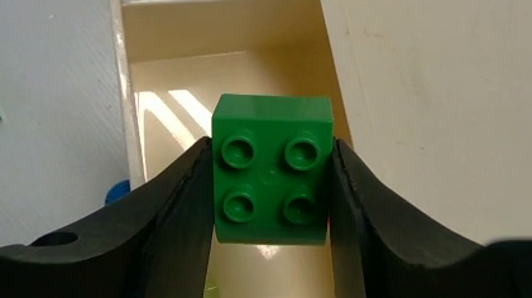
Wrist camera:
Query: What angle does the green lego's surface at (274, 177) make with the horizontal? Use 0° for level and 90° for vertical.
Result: 31 degrees.
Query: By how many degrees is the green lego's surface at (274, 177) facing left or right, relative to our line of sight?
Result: 3 degrees left.
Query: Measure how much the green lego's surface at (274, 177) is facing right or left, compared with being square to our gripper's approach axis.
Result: 1 degree left.
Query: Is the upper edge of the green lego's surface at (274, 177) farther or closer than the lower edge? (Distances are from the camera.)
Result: Closer.
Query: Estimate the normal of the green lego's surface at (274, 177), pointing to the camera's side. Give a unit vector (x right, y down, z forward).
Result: x=-0.07, y=0.31, z=-0.95
